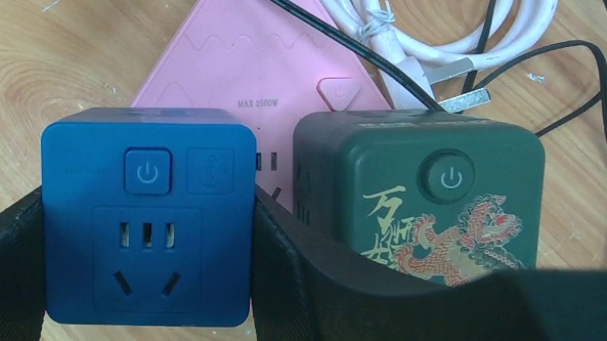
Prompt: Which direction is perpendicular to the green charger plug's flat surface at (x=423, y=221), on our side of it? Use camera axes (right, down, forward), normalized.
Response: [0.25, 0.09, -0.96]

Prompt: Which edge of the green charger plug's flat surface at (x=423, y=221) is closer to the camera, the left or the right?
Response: The left edge.

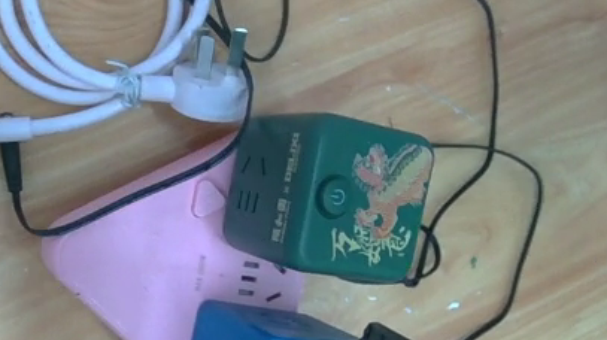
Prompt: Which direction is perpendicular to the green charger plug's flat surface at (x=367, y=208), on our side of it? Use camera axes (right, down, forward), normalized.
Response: [0.53, 0.05, -0.85]

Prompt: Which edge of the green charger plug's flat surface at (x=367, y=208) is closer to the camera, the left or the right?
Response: The left edge.

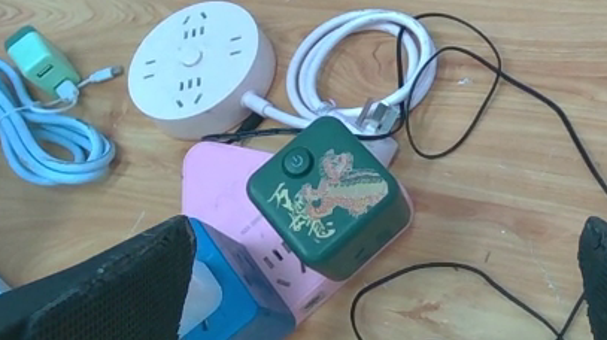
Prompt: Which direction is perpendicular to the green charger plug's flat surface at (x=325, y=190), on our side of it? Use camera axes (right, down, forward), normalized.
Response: [-0.28, -0.31, -0.91]

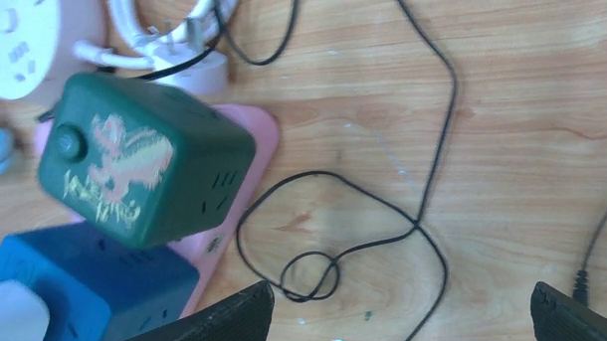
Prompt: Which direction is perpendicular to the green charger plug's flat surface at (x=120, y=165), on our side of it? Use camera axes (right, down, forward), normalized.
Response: [-0.41, 0.04, -0.91]

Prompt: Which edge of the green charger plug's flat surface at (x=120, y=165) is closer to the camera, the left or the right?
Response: The right edge.

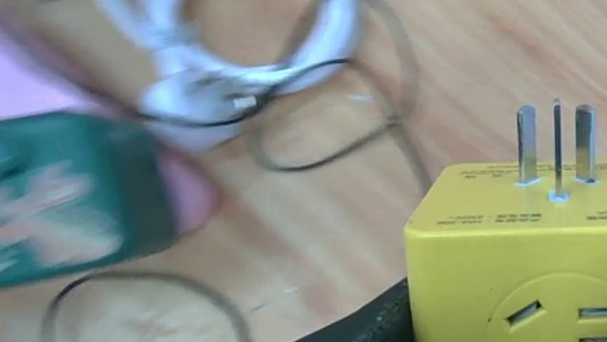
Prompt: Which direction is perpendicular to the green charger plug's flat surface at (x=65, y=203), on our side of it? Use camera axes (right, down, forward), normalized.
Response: [-0.14, -0.04, -0.99]

